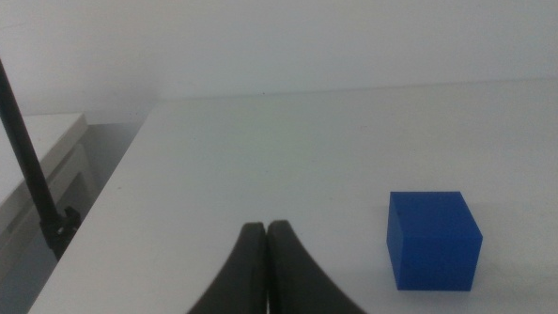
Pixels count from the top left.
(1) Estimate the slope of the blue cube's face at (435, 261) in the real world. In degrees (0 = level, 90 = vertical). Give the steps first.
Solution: Normal (right, down, forward): (-0.08, 0.49, -0.87)
Up: (-0.06, -0.85, -0.53)
Result: 87 deg
